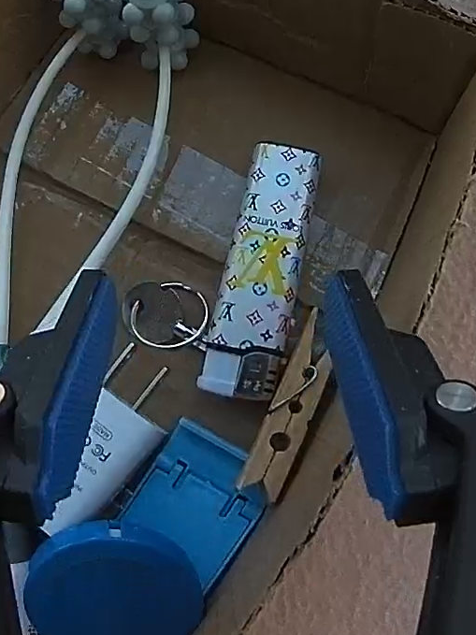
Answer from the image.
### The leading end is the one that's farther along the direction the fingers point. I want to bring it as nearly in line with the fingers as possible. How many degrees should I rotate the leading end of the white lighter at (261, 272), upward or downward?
turn it down by 53 degrees

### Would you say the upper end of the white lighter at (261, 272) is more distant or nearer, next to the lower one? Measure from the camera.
more distant

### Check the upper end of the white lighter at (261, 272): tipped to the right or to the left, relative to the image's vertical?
right

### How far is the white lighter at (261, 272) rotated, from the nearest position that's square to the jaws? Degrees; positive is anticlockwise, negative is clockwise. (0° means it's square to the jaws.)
-16

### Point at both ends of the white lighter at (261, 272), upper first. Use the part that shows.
(287, 145) and (234, 398)

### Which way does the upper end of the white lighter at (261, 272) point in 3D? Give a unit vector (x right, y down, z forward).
x=0.21, y=-0.97, z=0.09

